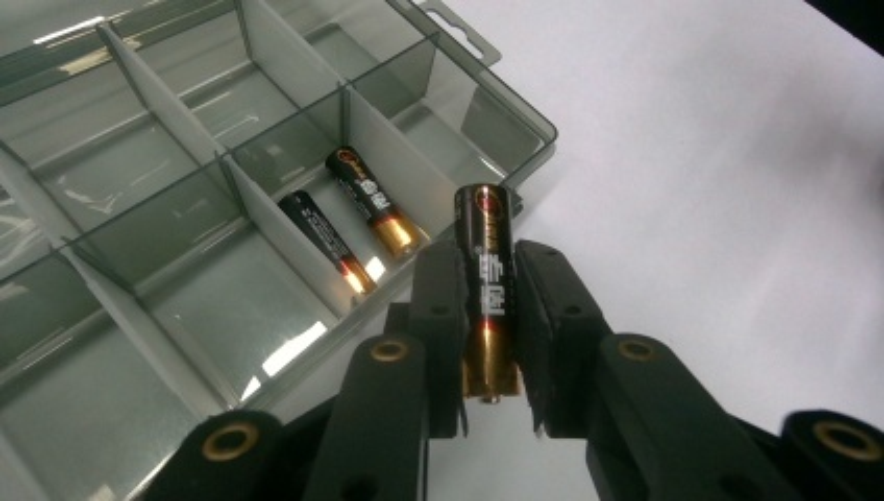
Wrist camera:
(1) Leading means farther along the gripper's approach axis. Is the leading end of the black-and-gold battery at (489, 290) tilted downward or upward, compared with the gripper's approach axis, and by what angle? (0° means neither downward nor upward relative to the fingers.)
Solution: up by 65°
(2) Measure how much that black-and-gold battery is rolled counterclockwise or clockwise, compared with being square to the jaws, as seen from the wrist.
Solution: CCW by 2°
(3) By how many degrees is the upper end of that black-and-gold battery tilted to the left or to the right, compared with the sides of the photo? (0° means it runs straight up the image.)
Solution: left by 3°
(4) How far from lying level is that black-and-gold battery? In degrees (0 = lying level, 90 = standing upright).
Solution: 15°
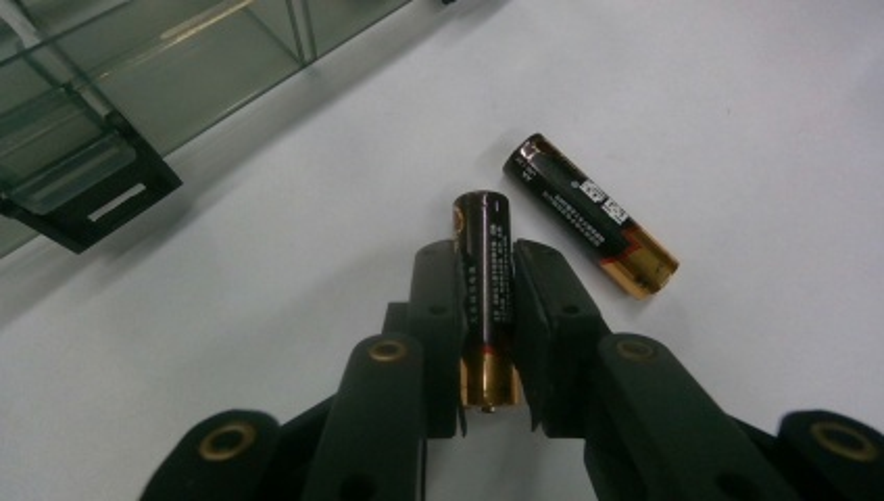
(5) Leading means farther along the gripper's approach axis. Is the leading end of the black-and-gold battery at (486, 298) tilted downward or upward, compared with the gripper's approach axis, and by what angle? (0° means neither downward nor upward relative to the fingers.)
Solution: up by 58°
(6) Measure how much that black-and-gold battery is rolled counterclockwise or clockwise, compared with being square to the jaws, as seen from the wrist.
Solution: CCW by 1°
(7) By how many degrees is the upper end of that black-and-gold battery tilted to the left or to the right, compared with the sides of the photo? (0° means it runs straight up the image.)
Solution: left by 2°
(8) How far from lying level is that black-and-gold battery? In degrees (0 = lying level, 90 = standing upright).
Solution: 3°
